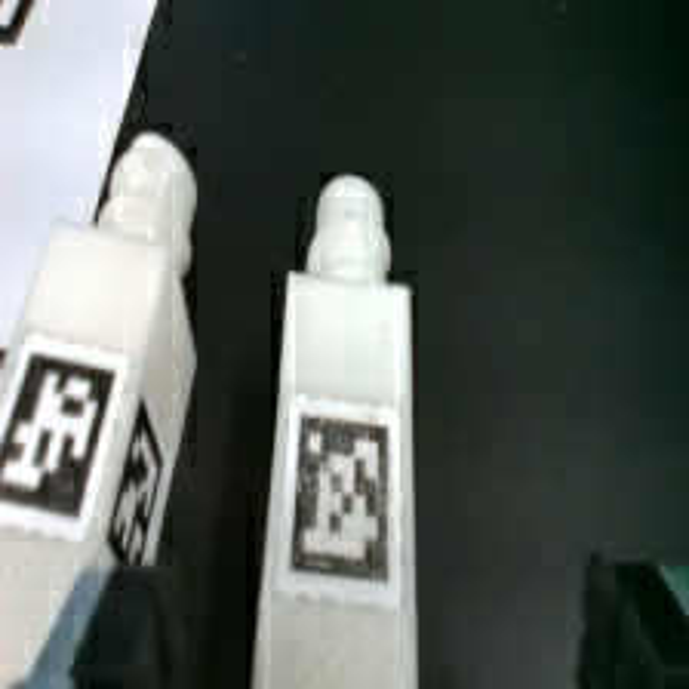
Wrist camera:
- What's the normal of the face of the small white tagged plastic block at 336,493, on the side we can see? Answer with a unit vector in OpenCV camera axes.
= x=0.04, y=-0.56, z=-0.83
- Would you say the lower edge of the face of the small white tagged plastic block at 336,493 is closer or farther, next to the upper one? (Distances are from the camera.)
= closer
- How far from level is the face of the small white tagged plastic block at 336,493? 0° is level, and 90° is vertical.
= 1 degree
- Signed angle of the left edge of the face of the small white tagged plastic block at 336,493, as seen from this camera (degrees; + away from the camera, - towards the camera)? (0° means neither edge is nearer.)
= -1
